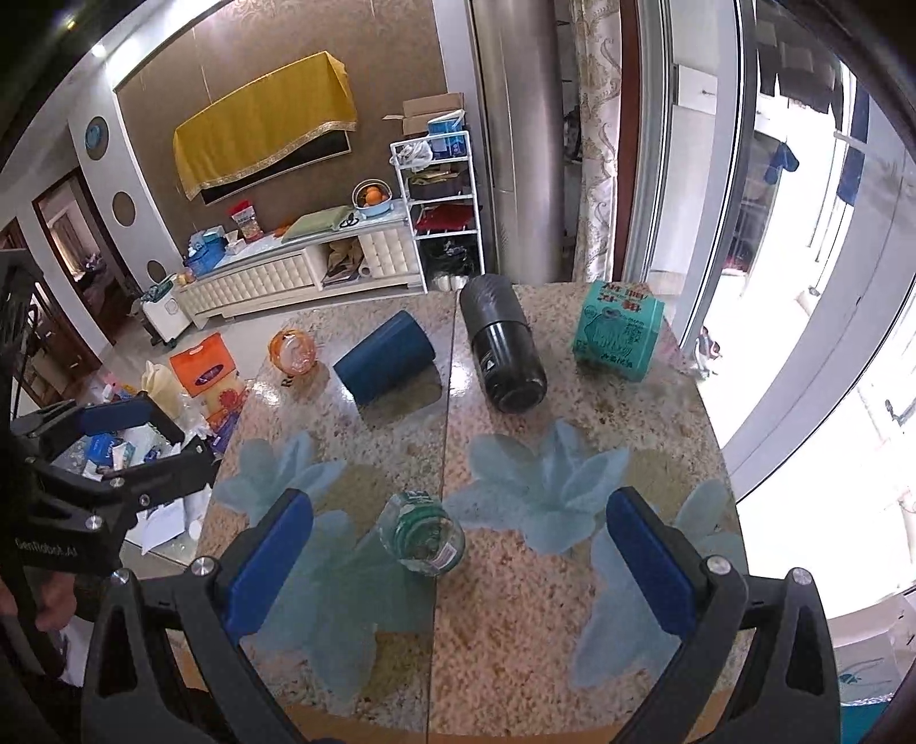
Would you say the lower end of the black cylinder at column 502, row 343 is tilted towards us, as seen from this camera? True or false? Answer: true
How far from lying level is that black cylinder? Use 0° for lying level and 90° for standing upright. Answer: 8°
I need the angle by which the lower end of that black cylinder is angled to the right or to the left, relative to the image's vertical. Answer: right by 19°
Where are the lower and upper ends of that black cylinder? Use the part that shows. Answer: column 524, row 411 and column 479, row 276
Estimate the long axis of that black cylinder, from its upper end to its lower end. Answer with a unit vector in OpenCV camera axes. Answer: x=0.18, y=0.81, z=-0.56
